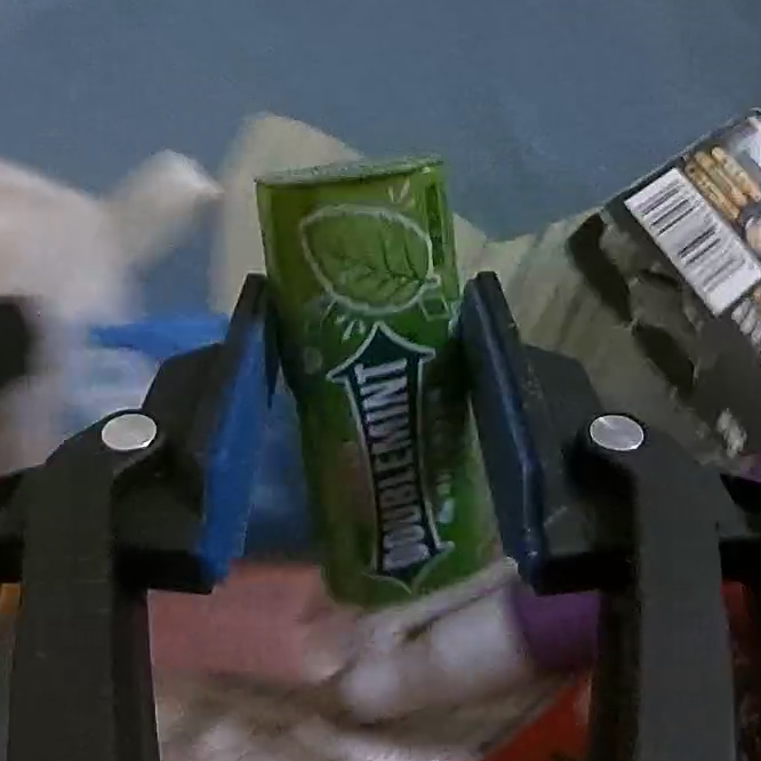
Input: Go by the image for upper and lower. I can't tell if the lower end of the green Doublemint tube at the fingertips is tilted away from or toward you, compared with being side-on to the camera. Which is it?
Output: away
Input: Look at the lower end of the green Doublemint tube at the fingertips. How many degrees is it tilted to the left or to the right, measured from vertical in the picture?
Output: right by 8°
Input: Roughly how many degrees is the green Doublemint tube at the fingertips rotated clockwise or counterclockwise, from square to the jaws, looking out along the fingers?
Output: CCW by 8°
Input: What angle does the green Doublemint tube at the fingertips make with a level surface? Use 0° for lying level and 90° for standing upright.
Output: 29°
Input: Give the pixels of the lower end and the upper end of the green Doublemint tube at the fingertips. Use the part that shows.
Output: column 411, row 604 and column 350, row 160
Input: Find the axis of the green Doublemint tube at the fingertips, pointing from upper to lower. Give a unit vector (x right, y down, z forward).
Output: (0.12, 0.89, 0.44)
